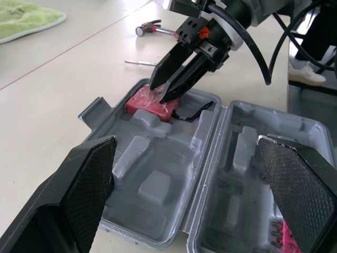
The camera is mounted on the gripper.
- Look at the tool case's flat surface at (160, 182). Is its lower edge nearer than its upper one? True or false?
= True
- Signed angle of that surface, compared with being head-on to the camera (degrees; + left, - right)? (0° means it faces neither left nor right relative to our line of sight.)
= 0
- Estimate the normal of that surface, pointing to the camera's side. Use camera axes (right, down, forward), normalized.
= (0.02, -0.68, -0.73)
